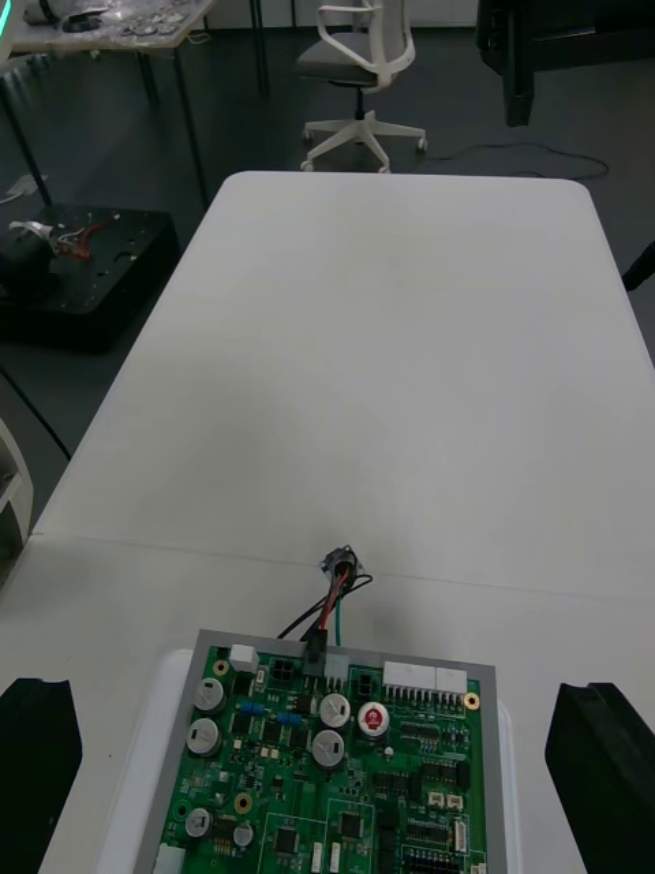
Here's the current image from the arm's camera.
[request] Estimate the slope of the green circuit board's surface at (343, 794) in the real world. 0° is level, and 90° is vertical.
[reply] 2 deg
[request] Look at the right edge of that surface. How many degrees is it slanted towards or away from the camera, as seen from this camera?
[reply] 1 deg towards the camera
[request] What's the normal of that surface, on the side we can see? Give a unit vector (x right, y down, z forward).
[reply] x=-0.05, y=-0.62, z=-0.79
